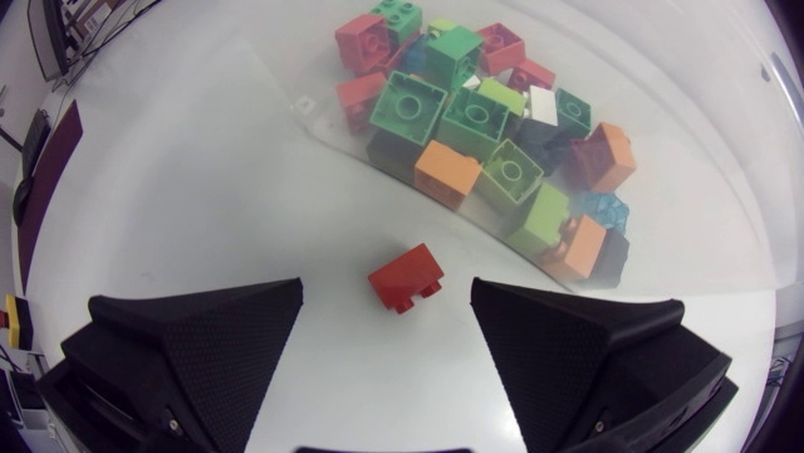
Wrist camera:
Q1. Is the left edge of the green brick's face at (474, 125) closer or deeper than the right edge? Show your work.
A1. Normal (right, down, forward): [-0.53, 0.83, -0.16]
Result: deeper

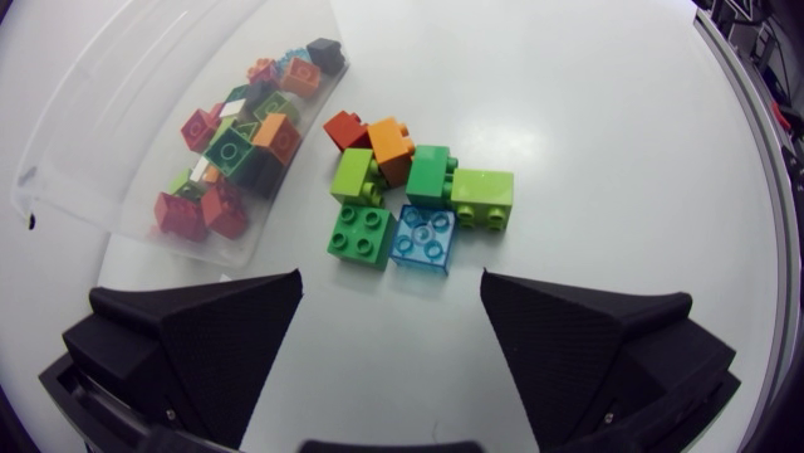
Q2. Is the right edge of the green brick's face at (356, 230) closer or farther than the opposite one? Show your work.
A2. Normal (right, down, forward): [-0.24, -0.34, -0.91]
Result: closer

